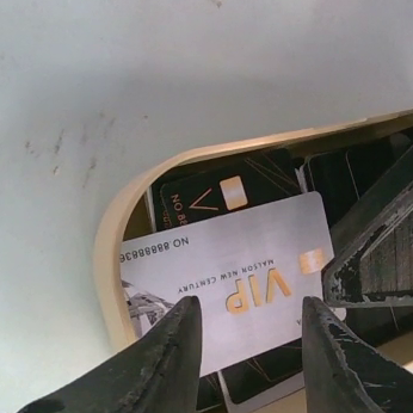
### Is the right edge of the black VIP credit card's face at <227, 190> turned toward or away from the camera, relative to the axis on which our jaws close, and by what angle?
Away from the camera by 24°.

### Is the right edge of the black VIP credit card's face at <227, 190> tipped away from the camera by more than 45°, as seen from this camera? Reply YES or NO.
NO

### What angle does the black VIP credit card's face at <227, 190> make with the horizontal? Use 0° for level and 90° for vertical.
6°.

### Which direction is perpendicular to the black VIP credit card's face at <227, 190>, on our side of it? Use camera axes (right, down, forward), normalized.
[0.32, 0.01, -0.95]

